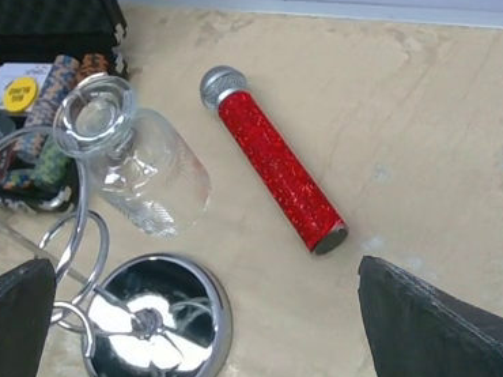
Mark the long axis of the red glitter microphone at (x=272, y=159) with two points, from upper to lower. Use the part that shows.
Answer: (x=210, y=69) and (x=334, y=248)
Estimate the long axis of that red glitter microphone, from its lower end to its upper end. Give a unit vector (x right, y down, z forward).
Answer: (-0.47, -0.73, 0.49)
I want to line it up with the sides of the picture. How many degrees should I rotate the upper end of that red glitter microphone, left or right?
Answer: turn it right by 35 degrees
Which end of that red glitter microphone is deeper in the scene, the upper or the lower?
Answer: the upper end
